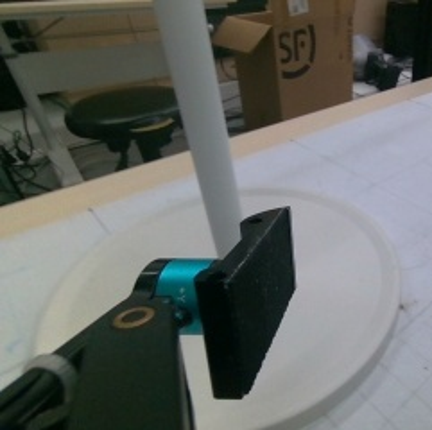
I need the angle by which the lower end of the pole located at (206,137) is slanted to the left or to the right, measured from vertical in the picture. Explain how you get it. Ends: lower (234,254); upper (175,0)
Result: 13 degrees to the right
